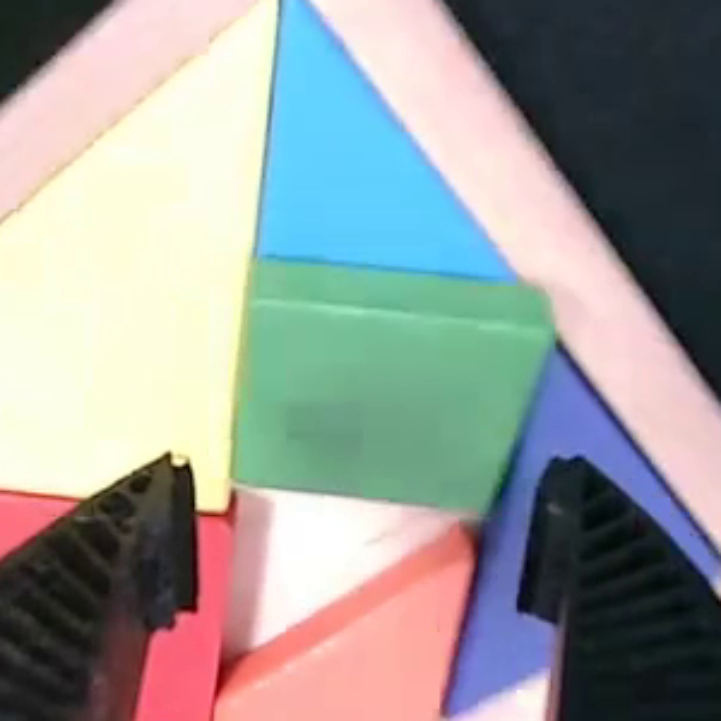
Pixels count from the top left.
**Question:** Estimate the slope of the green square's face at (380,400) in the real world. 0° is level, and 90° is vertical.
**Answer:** 4 degrees

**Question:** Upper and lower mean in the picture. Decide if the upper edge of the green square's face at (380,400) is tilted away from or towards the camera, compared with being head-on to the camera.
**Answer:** towards

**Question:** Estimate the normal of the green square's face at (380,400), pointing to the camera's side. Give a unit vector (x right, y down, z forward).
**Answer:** [0.01, 0.53, -0.85]

